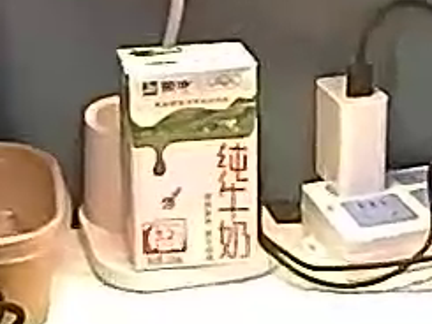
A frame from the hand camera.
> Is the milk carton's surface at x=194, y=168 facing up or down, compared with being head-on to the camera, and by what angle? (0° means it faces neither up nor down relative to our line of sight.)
22 deg down
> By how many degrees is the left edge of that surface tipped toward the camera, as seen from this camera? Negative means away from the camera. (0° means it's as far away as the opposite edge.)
11
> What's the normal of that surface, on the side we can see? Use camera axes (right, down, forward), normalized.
(0.19, 0.36, -0.91)
